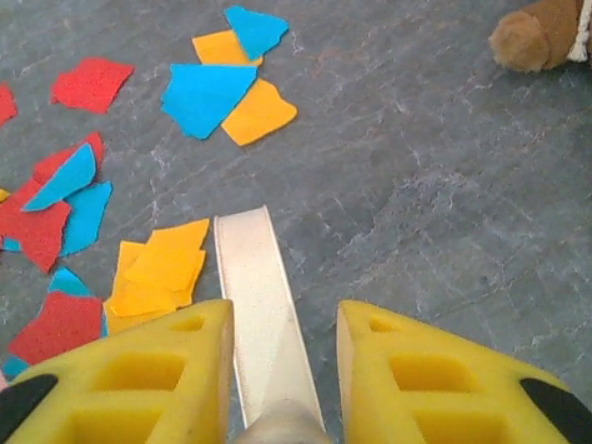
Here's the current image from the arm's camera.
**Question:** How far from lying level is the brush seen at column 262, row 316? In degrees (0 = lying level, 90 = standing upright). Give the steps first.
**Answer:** Ends: upper column 239, row 212; lower column 287, row 435
Axis, lower to upper (right, down, forward): (-0.25, -0.90, 0.35)
Up: (-0.18, -0.35, -0.92)
Result: 3°.

